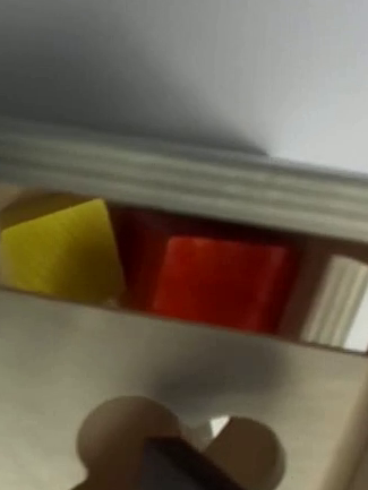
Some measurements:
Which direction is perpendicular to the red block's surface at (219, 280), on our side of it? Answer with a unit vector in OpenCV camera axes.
(0.11, 0.05, -0.99)
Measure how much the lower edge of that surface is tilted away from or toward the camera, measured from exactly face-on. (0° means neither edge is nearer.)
Away from the camera by 5 degrees.
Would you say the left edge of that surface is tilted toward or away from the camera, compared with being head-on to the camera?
Toward the camera.
